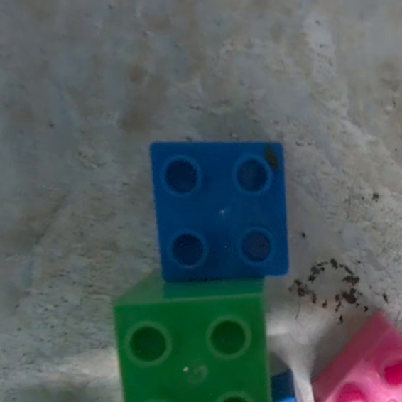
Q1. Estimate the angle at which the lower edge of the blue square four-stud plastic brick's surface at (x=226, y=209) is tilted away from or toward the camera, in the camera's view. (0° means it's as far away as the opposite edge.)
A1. 2° away.

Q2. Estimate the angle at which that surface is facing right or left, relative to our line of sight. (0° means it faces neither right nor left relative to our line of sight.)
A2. 5° left.

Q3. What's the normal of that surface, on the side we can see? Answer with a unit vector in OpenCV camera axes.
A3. [-0.14, 0.03, -0.99]

